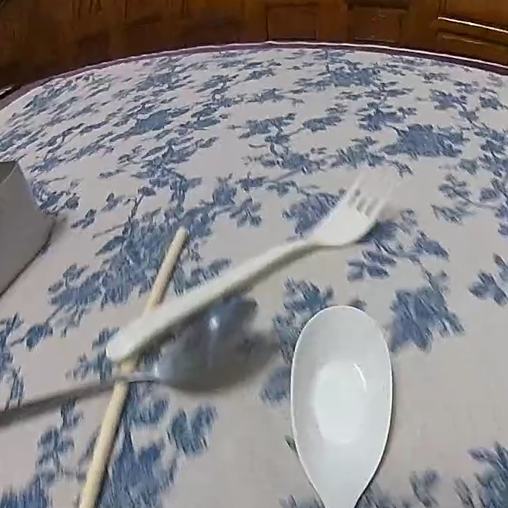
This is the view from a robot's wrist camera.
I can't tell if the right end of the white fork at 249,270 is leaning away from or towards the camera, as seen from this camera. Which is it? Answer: Away from the camera
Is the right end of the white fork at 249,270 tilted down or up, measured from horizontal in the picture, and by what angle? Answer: Up by 28 deg
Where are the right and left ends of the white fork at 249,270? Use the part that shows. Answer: 400,201 and 108,356
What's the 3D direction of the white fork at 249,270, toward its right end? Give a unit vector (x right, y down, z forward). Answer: x=0.79, y=-0.40, z=0.45
